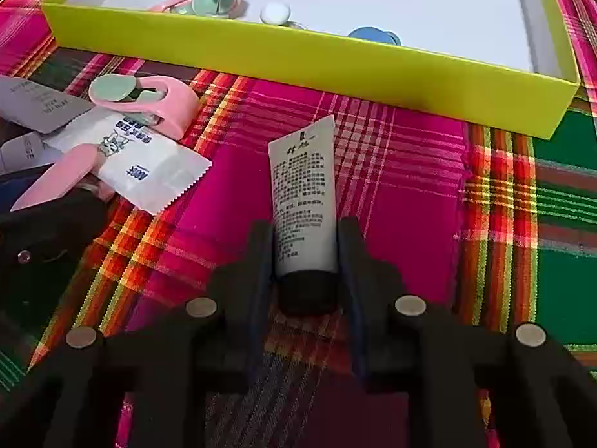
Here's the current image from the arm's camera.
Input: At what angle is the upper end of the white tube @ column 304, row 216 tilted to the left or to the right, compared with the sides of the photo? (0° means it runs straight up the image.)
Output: To the left by 1°.
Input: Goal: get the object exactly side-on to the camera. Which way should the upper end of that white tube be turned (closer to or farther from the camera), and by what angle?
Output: Turn it closer to the camera by 35°.
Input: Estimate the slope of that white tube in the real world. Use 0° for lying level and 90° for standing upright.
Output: 5°.
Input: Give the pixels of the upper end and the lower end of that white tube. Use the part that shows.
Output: column 302, row 115 and column 306, row 317
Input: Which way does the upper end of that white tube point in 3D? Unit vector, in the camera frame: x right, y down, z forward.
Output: x=0.00, y=-0.85, z=0.52
